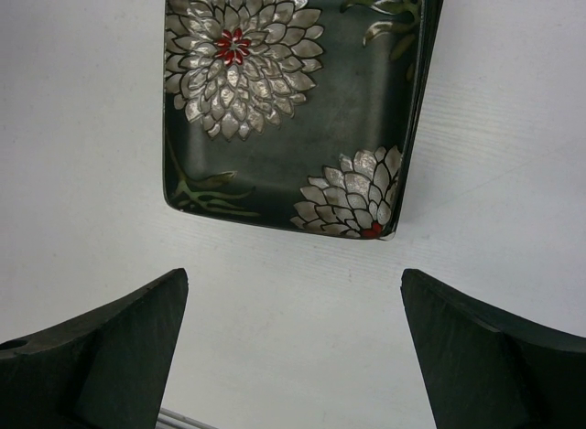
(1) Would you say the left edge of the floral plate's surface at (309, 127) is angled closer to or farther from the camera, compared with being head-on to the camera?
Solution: farther
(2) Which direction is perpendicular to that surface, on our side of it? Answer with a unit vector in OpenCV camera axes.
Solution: (-0.28, 0.12, -0.95)
